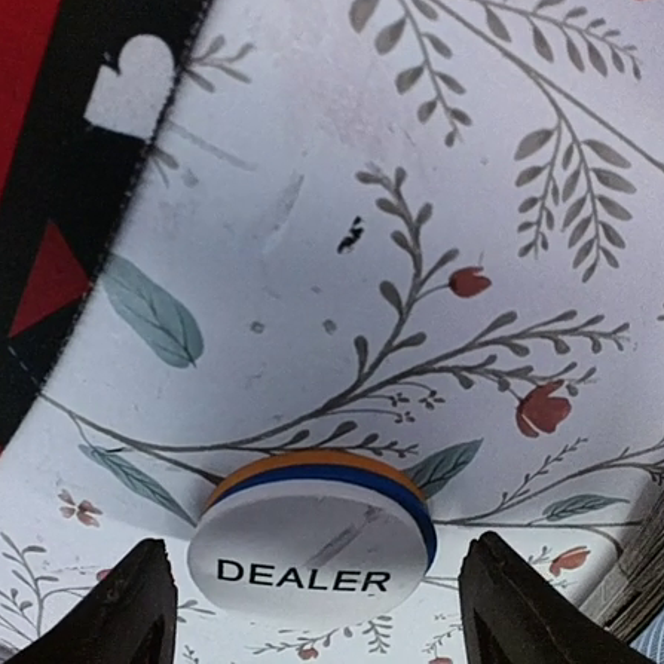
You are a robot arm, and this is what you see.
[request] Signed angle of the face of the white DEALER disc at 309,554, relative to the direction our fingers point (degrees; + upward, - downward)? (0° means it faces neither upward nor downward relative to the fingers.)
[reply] 6
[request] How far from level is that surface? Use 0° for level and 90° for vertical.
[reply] 5 degrees
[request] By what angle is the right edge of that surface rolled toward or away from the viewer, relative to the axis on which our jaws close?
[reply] 0 degrees
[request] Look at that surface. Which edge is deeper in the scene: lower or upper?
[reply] lower
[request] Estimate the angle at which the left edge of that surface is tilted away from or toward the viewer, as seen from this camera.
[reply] toward by 1 degree
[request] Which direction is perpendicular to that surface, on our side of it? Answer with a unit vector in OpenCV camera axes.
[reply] x=0.05, y=0.38, z=-0.92
